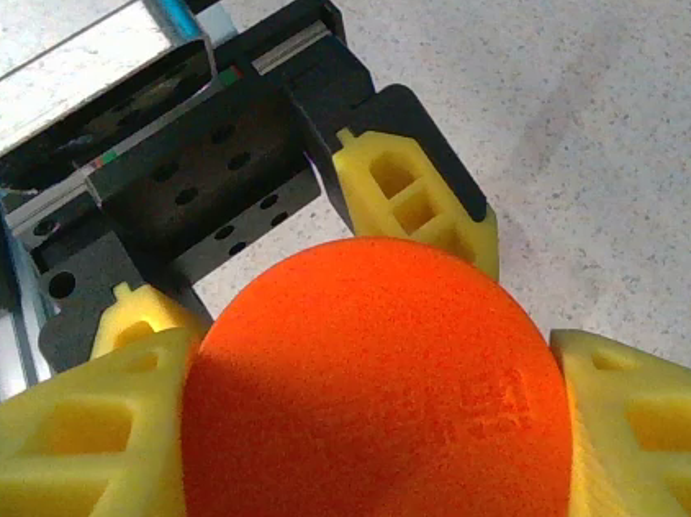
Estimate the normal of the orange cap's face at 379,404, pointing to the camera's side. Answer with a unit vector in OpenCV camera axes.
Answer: (-0.06, -0.26, -0.96)
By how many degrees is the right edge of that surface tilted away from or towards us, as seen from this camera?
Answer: 0°
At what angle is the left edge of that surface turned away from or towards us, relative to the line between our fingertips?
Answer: 0°
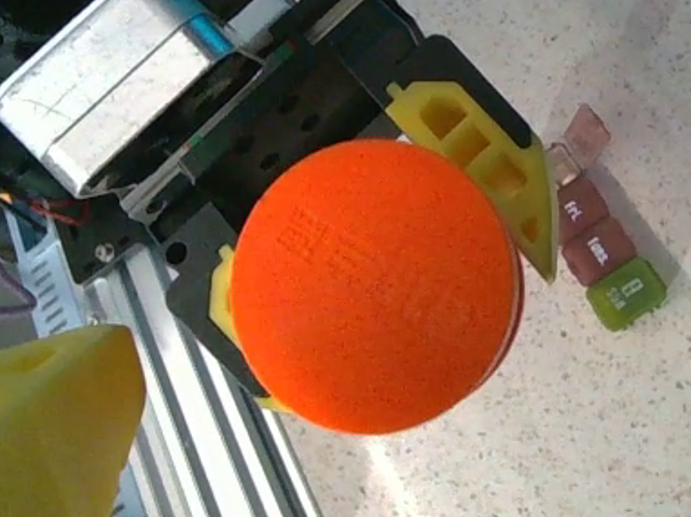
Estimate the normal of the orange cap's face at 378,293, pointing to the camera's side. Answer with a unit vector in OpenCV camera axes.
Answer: (-0.20, 0.04, -0.98)
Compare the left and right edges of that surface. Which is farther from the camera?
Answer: The left edge
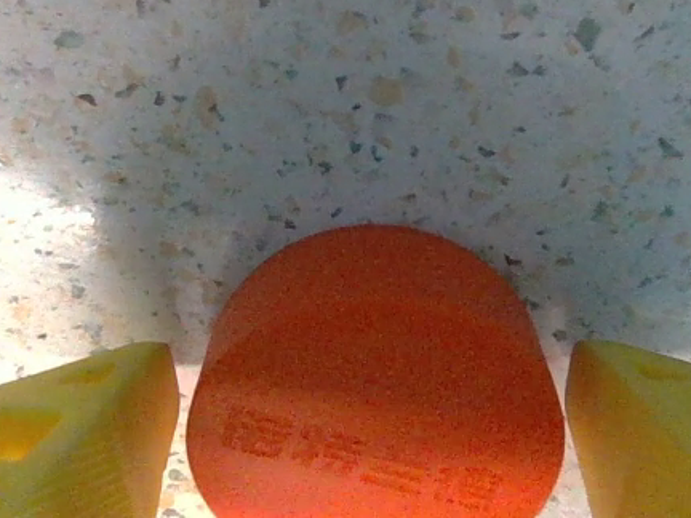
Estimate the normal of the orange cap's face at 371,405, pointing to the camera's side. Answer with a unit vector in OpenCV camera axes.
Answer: (-0.03, 0.48, -0.88)
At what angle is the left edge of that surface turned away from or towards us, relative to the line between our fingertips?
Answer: 0°
